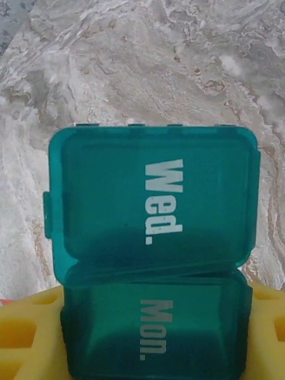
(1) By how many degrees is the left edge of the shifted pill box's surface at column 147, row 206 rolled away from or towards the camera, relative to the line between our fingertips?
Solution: 1° away
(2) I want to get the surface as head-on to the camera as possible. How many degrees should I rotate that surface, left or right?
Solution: turn it 2° right
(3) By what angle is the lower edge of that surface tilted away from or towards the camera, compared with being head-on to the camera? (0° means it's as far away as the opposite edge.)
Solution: 14° away
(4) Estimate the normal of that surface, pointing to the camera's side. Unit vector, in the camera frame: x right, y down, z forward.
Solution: [-0.05, 0.19, -0.98]
